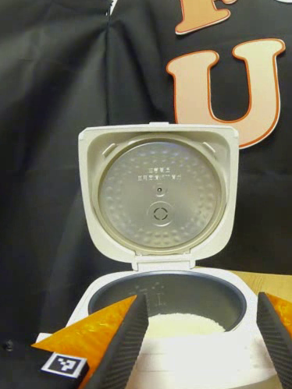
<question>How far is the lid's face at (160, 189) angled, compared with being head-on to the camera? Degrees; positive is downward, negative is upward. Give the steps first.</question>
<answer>Normal (right, down, forward): x=-0.07, y=0.32, z=-0.94
Result: 18</answer>
